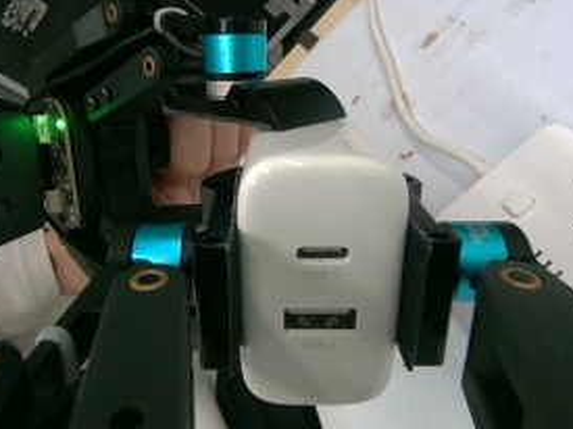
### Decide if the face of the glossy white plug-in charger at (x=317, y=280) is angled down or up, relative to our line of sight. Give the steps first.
Normal (right, down, forward): (0.03, 0.33, -0.94)
Result: Down.

